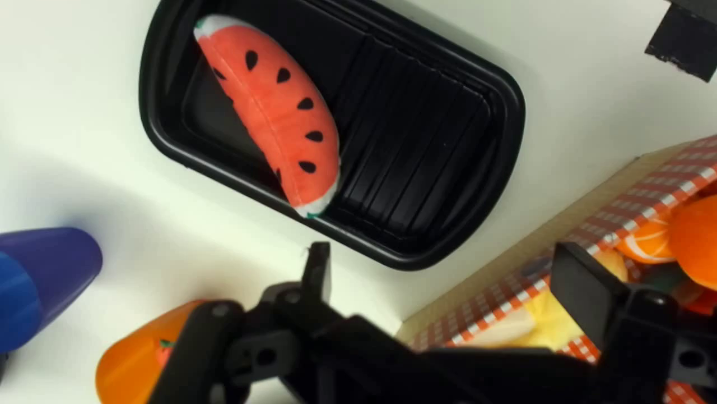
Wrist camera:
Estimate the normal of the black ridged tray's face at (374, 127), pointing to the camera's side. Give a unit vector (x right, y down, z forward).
[-0.07, 0.21, -0.97]
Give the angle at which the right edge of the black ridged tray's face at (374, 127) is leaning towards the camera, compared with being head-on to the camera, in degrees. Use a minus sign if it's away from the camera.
2
